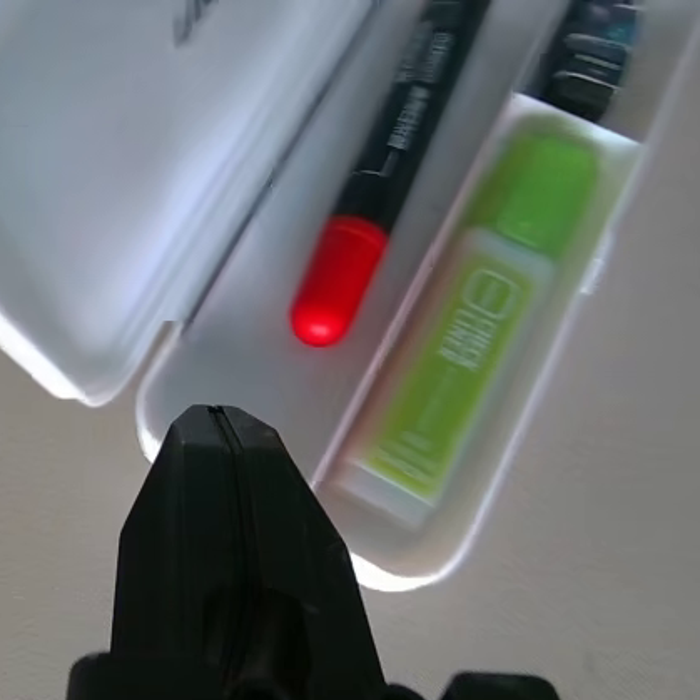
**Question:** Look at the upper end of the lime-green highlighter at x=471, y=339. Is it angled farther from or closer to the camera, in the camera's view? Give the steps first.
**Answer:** Ends: upper x=565, y=135; lower x=388, y=517
Axis, lower to upper (right, down, forward): x=0.40, y=-0.84, z=0.37
Result: farther

